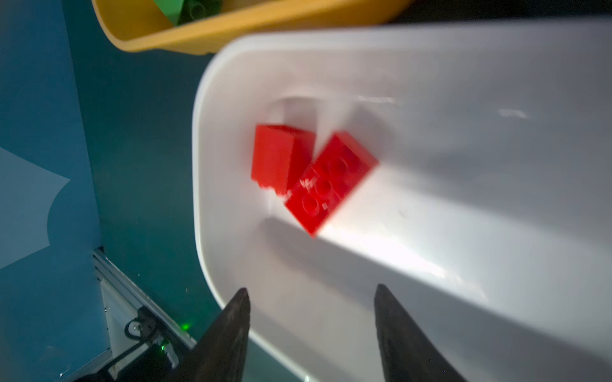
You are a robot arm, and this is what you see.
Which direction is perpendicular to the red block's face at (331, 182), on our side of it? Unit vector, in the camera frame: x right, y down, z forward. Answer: x=-0.50, y=0.15, z=-0.85
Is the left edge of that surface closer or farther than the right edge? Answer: farther
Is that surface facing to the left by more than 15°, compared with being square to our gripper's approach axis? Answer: yep
